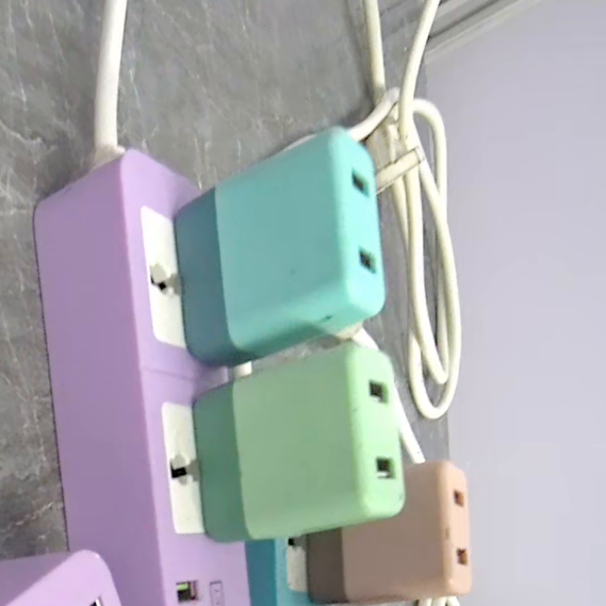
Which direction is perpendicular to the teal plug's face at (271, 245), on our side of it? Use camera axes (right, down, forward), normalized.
(-0.38, -0.19, -0.90)
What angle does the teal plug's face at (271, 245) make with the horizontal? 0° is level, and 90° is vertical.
89 degrees
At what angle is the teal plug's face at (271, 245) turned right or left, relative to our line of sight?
26 degrees left
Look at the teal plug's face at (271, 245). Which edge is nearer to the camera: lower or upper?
the lower edge
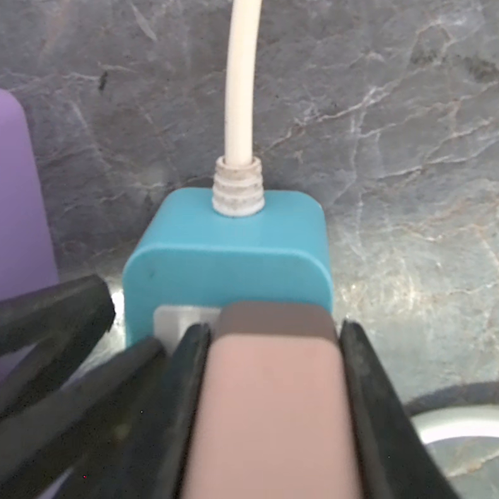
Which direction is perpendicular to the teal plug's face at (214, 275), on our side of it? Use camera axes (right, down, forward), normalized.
(-0.10, 0.39, -0.91)
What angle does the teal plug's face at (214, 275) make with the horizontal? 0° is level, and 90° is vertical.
4 degrees
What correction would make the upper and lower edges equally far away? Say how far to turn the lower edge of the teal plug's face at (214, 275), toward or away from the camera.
turn it 26 degrees toward the camera
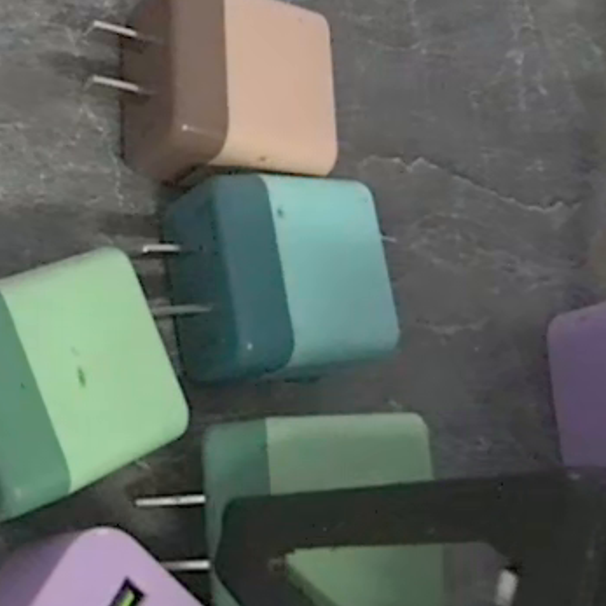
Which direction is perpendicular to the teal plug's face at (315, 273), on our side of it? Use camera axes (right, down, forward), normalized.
(0.63, -0.26, -0.74)
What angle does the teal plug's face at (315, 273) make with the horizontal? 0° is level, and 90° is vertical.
4 degrees
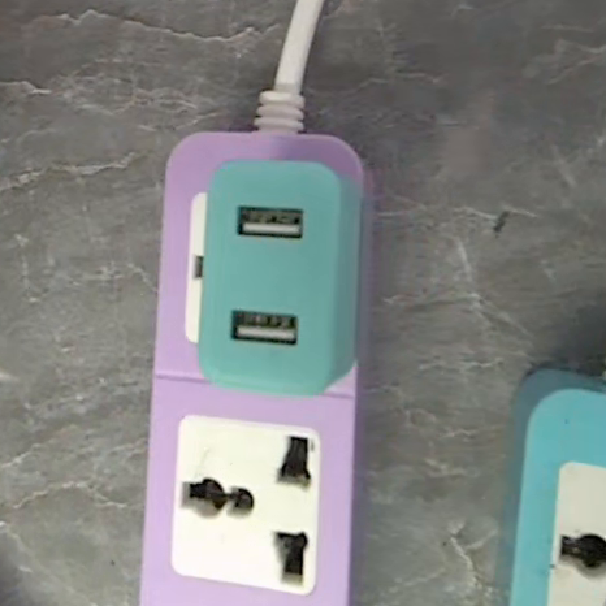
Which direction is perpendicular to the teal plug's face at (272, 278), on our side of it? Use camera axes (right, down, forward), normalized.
(-0.15, 0.03, -0.99)
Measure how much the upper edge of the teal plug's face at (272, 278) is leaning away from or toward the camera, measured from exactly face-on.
0 degrees
